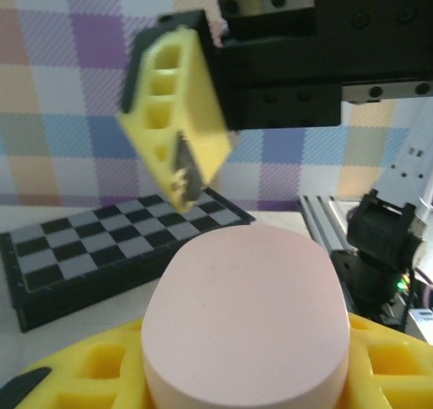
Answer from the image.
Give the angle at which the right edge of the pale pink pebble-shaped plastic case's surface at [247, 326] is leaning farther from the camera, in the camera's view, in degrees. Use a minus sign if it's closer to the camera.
0
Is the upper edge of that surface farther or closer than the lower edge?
farther
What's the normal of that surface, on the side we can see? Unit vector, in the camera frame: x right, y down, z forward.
(-0.04, -0.91, -0.41)
